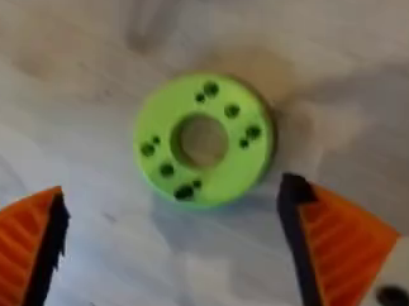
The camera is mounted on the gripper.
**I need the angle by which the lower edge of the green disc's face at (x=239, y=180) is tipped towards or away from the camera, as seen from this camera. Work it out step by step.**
Normal (right, down, forward): (-0.22, 0.01, -0.98)
Result: 4° away

